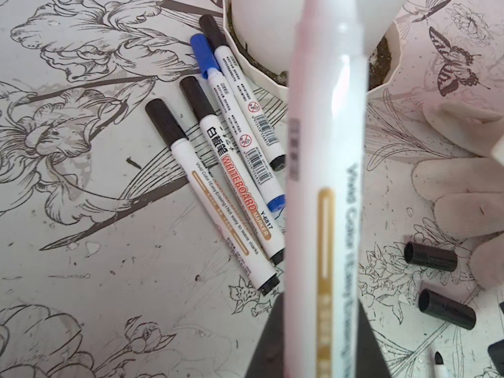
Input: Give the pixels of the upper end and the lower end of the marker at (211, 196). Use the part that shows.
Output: (151, 100) and (270, 291)
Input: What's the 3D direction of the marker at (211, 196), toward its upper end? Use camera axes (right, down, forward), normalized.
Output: (-0.57, -0.79, 0.25)
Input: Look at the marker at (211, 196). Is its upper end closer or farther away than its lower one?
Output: farther away
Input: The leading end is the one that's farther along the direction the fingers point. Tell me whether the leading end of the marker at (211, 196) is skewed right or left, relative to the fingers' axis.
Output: left
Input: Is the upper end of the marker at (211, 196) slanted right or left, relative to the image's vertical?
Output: left
